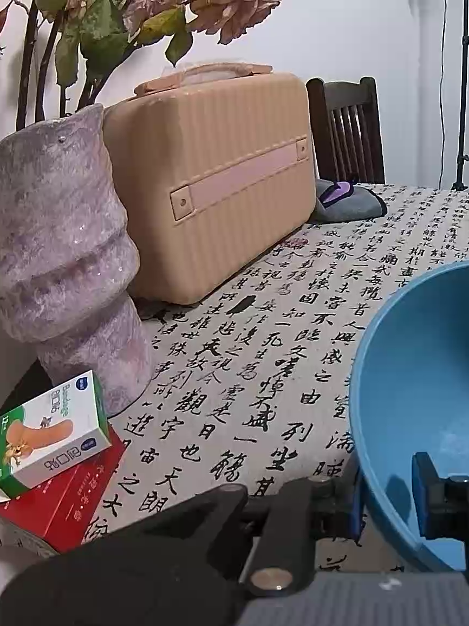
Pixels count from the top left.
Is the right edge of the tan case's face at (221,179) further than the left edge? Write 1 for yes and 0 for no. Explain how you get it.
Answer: Normal (right, down, forward): x=0.77, y=0.16, z=-0.62
Result: 1
